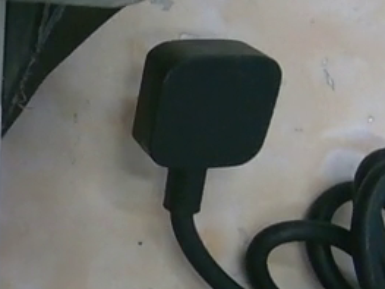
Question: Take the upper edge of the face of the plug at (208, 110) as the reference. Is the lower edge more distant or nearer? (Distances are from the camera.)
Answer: more distant

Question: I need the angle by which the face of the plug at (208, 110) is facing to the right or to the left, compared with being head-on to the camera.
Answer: right by 25 degrees

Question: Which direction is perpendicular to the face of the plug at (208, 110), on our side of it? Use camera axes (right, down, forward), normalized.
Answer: (0.38, 0.37, -0.84)

